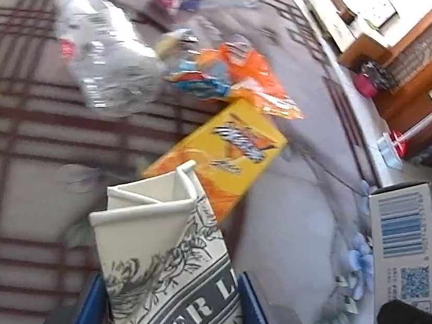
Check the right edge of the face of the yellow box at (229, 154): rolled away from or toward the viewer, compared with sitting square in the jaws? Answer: Away from the viewer.
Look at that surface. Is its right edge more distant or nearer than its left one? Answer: More distant.
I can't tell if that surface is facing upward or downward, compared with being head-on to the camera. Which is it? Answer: Upward.
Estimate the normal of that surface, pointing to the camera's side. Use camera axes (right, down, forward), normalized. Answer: [0.45, -0.49, -0.75]
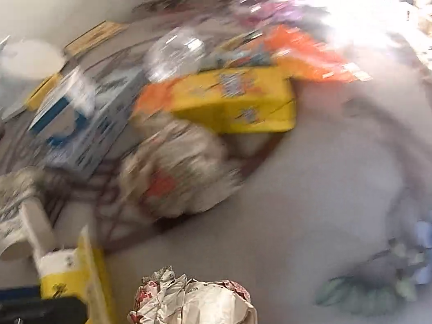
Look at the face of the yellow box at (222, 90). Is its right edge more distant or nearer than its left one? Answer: Nearer.
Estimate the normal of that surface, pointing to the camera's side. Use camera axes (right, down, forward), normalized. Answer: [-0.19, -0.62, -0.76]
